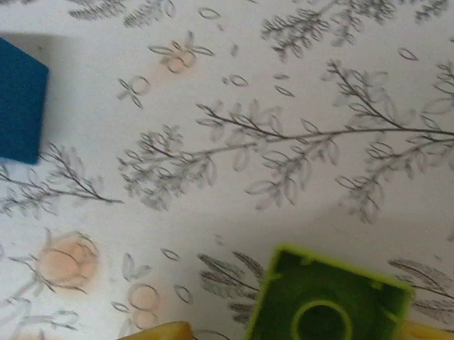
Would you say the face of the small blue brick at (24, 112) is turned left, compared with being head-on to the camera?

no

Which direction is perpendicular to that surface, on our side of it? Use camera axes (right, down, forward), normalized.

x=0.97, y=0.08, z=-0.25

